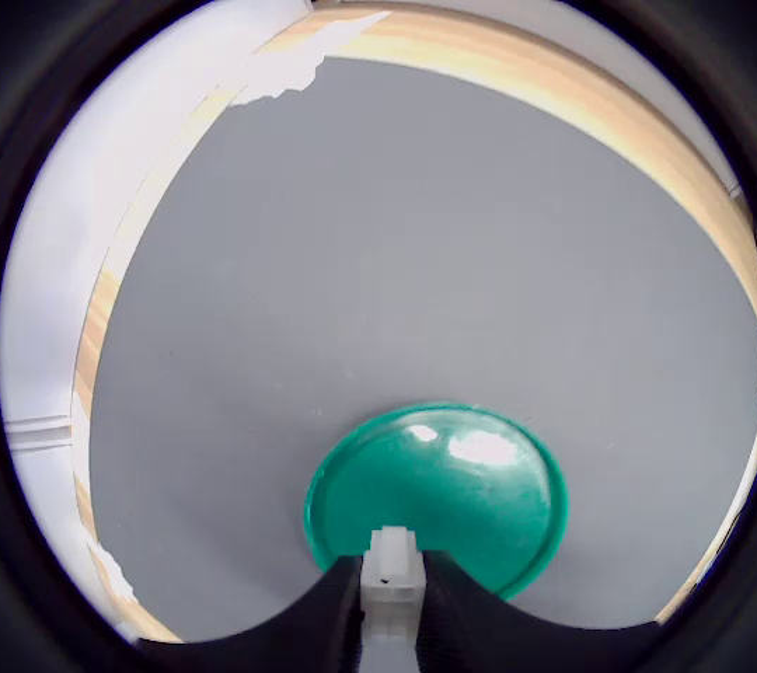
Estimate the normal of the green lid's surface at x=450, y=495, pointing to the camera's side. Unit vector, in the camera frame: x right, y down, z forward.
[-0.16, -0.07, -0.98]
